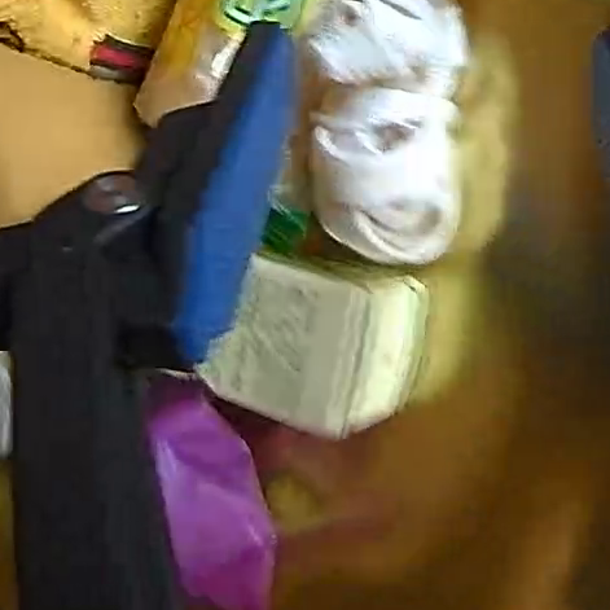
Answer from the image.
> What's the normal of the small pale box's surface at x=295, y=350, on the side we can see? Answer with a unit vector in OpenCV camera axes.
(-0.43, 0.08, -0.90)
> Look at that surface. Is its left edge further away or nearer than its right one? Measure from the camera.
further away
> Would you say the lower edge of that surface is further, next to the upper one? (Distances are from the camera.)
yes
